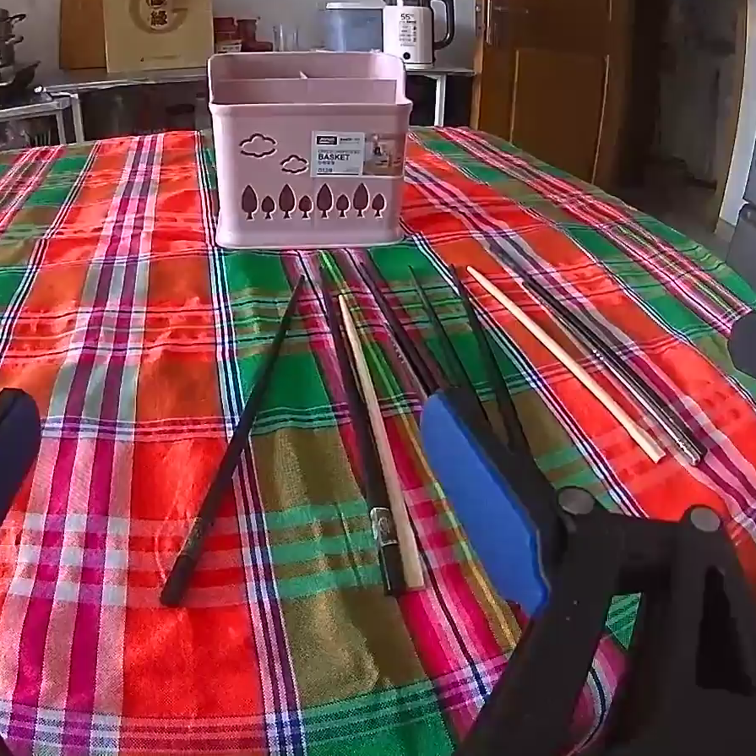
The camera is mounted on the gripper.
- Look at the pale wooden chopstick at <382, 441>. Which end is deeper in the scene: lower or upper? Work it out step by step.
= Ends: upper <340, 293>; lower <417, 589>
Axis, lower to upper (right, down, forward): x=-0.21, y=-0.66, z=0.72
Result: Upper
